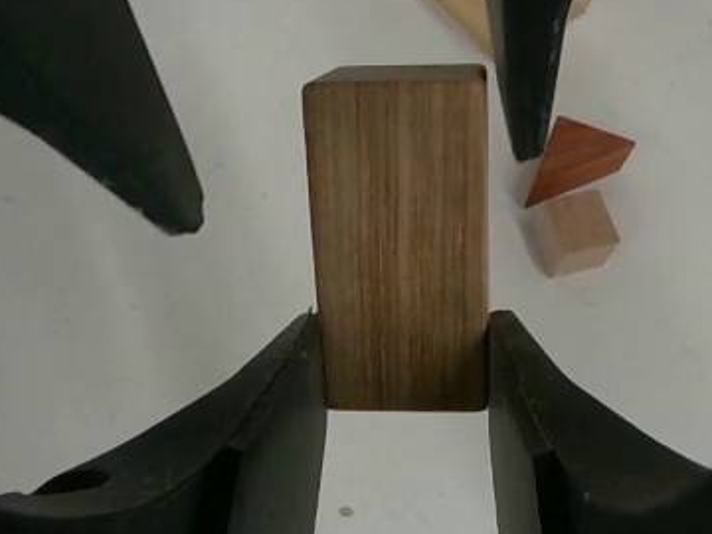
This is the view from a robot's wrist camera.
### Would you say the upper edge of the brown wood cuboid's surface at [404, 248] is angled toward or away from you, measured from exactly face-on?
Toward me

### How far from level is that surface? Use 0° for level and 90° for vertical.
43°

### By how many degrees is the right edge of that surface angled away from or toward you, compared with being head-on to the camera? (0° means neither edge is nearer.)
4° toward me

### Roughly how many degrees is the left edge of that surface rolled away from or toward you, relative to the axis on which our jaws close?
2° away from me

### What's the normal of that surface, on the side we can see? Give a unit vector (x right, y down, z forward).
(-0.13, 0.32, -0.94)

